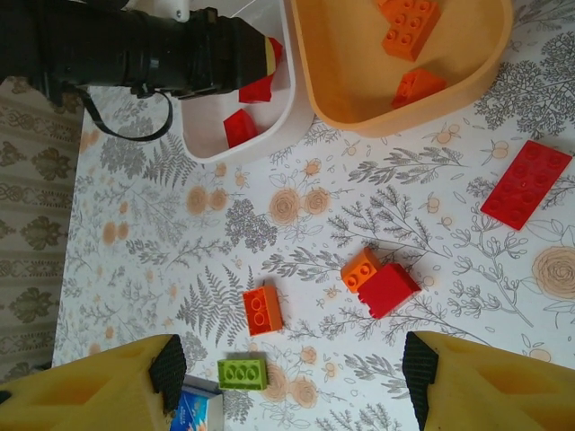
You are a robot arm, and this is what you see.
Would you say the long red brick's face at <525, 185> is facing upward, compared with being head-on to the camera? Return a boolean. true
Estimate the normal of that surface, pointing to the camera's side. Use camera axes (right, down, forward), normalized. (-0.54, -0.11, -0.83)
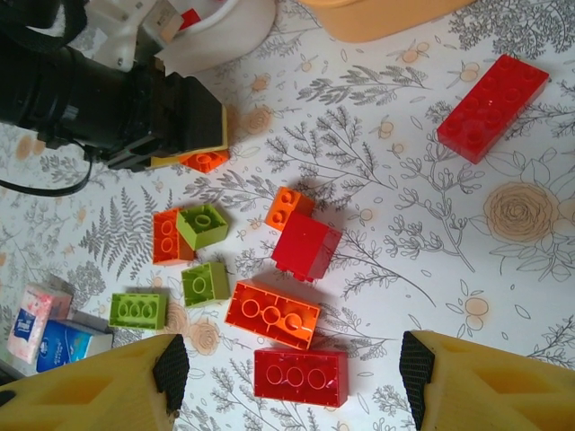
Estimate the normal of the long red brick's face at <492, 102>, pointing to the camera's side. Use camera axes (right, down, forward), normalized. (-0.48, -0.20, -0.85)
